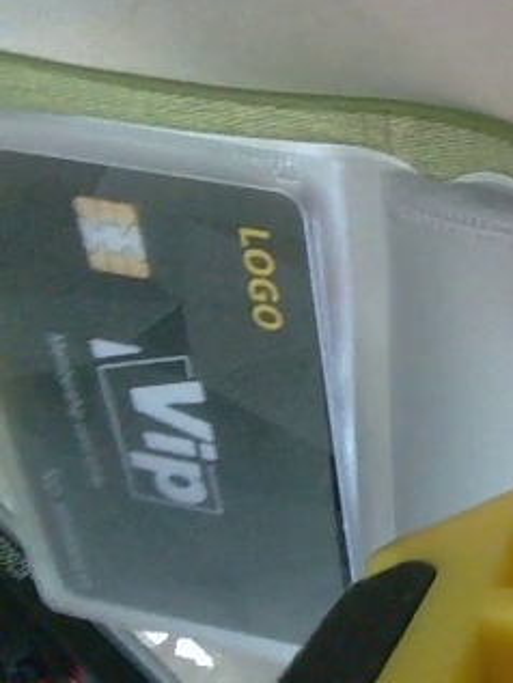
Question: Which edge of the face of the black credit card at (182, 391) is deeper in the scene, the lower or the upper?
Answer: Lower

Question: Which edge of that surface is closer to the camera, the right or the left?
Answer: Right

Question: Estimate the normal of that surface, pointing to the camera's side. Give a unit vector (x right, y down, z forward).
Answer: x=-0.57, y=0.52, z=-0.64

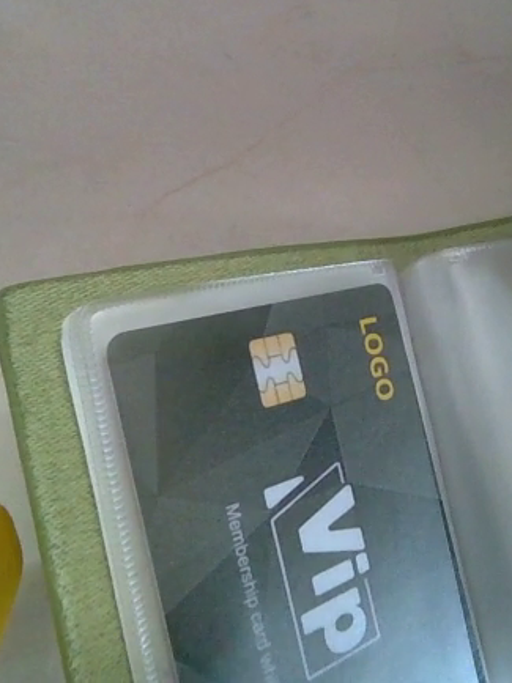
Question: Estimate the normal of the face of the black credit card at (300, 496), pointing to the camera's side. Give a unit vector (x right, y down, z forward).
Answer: x=0.36, y=-0.09, z=-0.93

